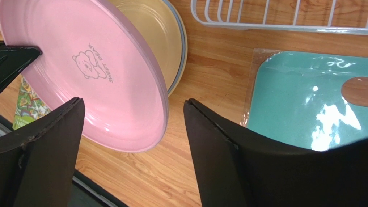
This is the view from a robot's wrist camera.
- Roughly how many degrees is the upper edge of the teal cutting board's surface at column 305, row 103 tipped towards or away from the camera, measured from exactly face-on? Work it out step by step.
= Normal (right, down, forward): x=-0.36, y=0.06, z=-0.93
Result: towards the camera by 3°
